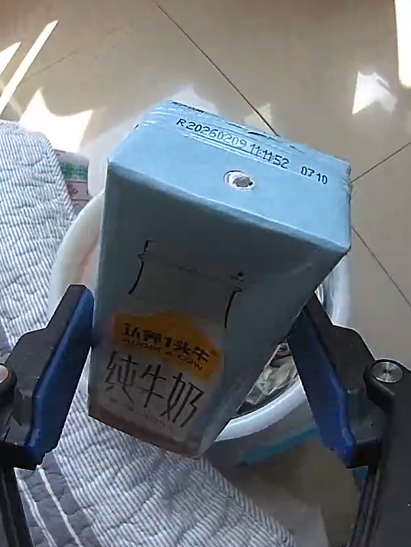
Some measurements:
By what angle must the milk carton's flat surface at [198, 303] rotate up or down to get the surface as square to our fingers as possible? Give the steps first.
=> Normal (right, down, forward): [-0.25, 0.63, -0.74]
Fingers: [-0.04, -0.45, 0.89]
Result: turn it up by 14 degrees
